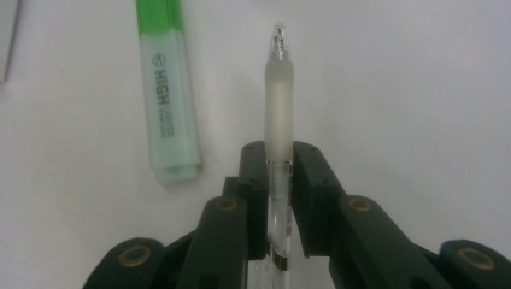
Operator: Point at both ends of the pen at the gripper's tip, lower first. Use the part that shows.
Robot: (278,288) and (280,23)
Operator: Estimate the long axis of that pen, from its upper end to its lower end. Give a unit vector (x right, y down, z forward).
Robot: x=-0.01, y=1.00, z=-0.02
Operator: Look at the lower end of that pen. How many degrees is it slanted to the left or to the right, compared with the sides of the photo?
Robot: 0 deg.
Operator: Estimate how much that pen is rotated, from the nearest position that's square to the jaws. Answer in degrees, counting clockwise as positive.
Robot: 0
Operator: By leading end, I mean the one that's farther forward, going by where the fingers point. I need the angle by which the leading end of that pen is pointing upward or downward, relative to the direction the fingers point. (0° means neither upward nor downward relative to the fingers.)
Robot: Up by 72 deg.
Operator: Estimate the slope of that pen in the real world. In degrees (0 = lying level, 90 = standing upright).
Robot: 7 deg.
